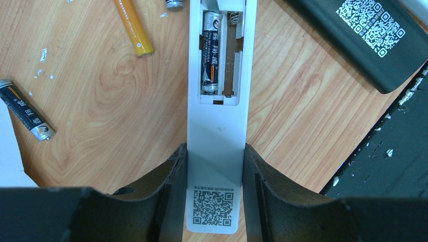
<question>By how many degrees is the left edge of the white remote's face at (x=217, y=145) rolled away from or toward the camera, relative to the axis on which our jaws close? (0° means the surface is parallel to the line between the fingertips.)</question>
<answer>toward the camera by 1 deg</answer>
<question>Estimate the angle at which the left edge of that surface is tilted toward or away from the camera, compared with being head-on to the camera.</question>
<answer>toward the camera by 1 deg</answer>
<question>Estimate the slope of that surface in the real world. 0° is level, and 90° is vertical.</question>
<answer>4 deg</answer>
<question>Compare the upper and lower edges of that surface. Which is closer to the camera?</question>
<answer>the upper edge</answer>
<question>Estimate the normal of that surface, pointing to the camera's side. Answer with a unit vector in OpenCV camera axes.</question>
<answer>x=0.00, y=0.16, z=-0.99</answer>
